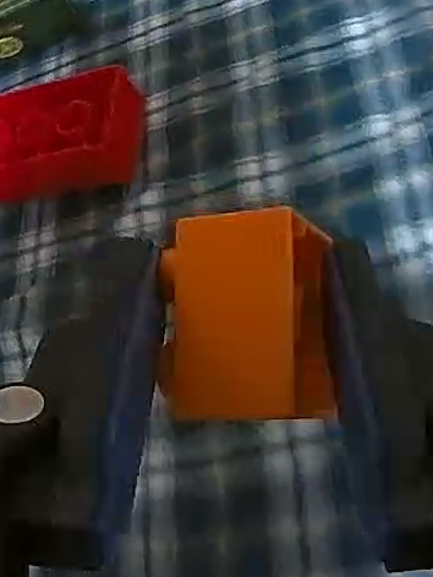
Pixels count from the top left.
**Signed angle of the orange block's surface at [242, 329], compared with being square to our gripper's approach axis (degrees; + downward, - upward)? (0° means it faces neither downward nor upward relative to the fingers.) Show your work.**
Normal (right, down, forward): [-0.30, -0.07, -0.95]
Fingers: [0.04, -0.53, 0.85]
Result: -36

